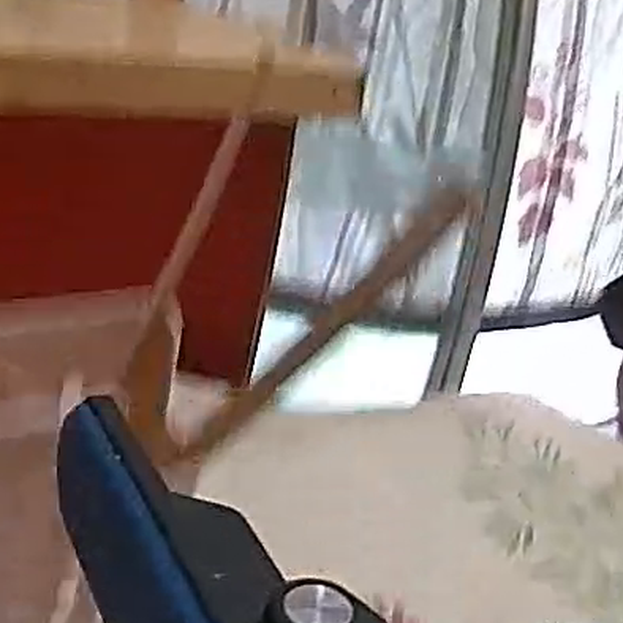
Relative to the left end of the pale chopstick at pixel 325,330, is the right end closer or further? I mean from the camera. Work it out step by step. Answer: Ends: right 464,189; left 176,463
Axis, left to right (right, down, forward): x=0.72, y=-0.66, z=-0.23
Result: closer
